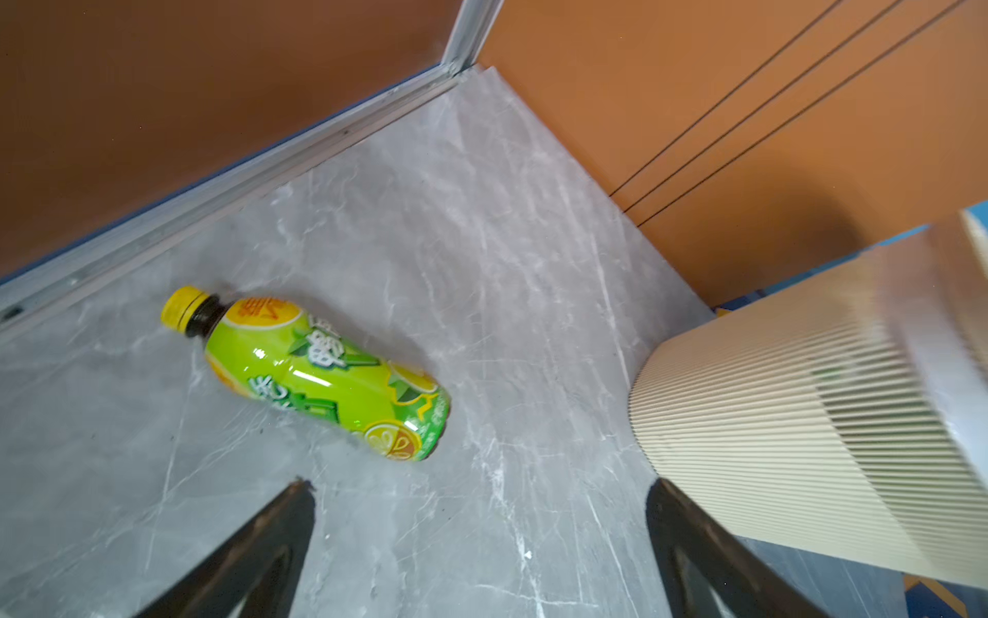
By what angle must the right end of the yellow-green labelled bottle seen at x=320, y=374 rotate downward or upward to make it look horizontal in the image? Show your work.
Ends: right x=441, y=432; left x=167, y=300
Result: Turn it 26° up.

